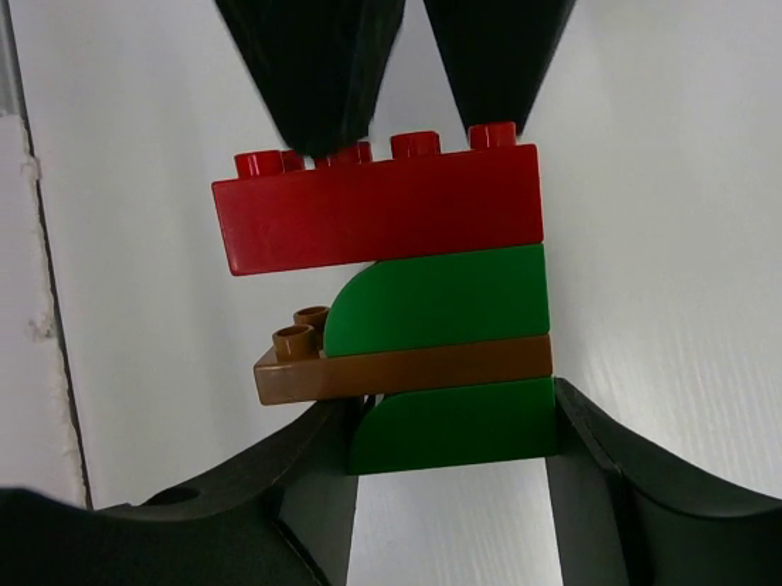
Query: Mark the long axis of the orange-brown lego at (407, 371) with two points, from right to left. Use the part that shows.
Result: (551, 357) and (255, 386)
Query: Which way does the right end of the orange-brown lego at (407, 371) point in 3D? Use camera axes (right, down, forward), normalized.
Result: x=0.98, y=-0.11, z=-0.16
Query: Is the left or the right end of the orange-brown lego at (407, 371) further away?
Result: The left end.
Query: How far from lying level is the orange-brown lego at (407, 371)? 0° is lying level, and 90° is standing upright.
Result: 4°.
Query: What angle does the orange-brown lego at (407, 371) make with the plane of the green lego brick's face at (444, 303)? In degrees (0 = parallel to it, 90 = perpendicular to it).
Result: 0°.
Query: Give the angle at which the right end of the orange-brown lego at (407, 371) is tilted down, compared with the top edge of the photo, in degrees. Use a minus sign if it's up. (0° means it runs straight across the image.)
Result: -6
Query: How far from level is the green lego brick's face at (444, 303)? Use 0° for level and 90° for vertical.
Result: 19°.
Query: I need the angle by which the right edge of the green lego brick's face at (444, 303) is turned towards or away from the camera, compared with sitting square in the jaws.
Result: 1° towards the camera.
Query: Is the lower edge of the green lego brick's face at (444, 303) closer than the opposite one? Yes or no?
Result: No.
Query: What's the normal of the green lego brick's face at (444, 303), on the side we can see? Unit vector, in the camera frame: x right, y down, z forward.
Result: x=-0.13, y=0.23, z=-0.97
